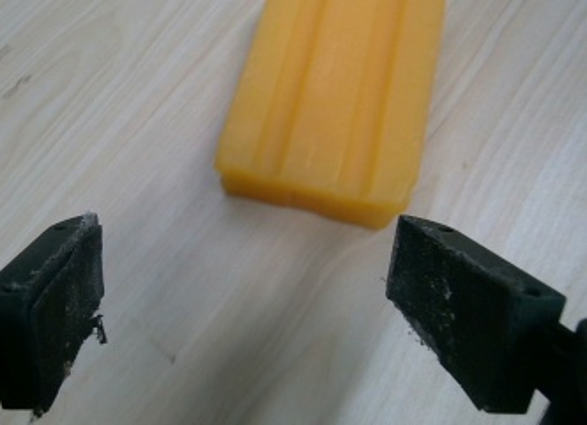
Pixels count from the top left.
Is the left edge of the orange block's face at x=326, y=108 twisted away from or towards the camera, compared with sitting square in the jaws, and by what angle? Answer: 7° away from the camera
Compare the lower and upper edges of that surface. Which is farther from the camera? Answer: the upper edge
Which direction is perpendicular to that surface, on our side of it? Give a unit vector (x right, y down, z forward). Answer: (0.08, -0.29, -0.95)
